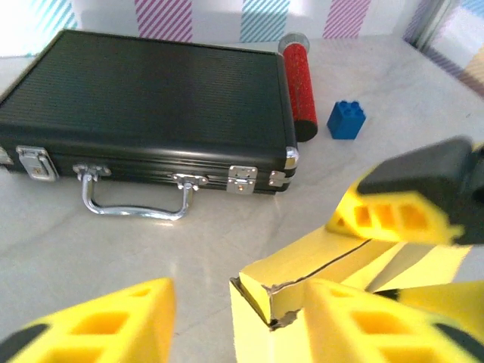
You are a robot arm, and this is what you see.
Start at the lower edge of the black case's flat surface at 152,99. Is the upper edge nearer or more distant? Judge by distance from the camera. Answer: more distant
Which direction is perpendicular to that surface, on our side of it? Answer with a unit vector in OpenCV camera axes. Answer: (0.11, -0.64, -0.76)
